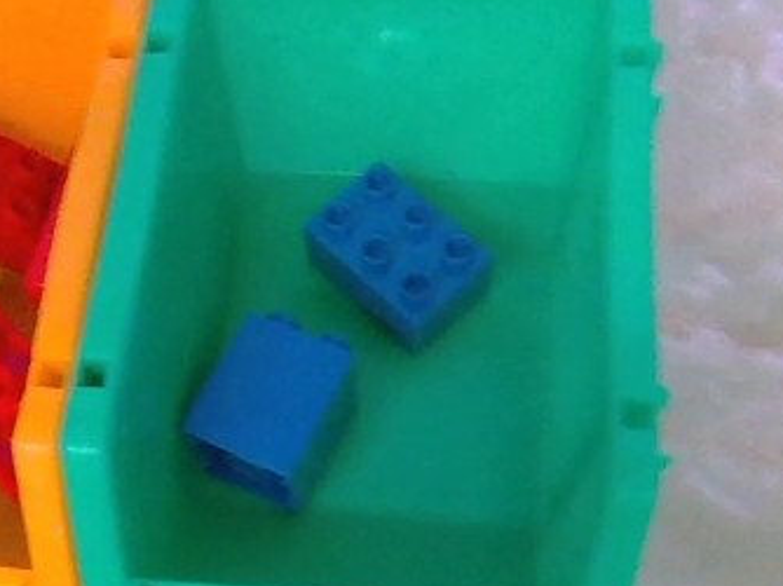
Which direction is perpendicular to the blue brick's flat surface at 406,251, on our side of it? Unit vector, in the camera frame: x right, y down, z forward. x=-0.05, y=-0.47, z=-0.88
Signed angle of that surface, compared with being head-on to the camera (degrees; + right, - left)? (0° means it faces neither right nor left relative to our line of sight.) -3
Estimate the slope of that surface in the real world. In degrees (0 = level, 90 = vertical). 3°
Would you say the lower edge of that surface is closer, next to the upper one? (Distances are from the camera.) Yes
